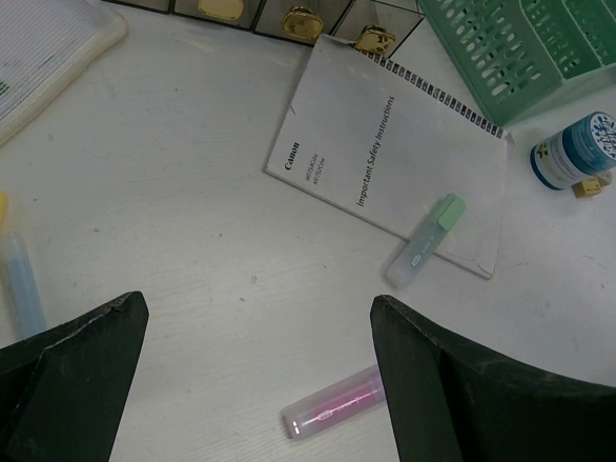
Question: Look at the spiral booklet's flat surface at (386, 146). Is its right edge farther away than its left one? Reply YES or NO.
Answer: YES

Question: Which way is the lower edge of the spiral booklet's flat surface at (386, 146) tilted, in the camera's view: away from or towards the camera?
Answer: Towards the camera.

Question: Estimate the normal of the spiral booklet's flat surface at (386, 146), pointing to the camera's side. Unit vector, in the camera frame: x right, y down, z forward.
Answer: [0.39, -0.25, -0.88]

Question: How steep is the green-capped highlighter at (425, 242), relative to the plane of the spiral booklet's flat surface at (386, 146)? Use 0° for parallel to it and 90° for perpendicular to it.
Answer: 2°.

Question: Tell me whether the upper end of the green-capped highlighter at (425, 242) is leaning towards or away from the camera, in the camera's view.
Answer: Away from the camera.

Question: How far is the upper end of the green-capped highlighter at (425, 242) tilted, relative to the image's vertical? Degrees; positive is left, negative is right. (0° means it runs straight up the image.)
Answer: -37

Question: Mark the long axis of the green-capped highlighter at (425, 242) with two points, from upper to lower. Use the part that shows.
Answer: (458, 196) and (393, 285)

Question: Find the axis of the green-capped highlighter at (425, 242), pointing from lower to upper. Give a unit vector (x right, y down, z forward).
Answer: [0.60, -0.67, 0.43]

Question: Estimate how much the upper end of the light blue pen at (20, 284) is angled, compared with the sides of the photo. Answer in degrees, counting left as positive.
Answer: 17

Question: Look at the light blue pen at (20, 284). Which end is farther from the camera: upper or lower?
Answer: The upper end.

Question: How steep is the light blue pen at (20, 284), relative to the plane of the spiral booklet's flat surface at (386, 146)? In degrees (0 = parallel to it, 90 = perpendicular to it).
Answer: 6°.

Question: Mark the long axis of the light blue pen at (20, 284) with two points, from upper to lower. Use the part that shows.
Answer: (5, 233) and (36, 335)

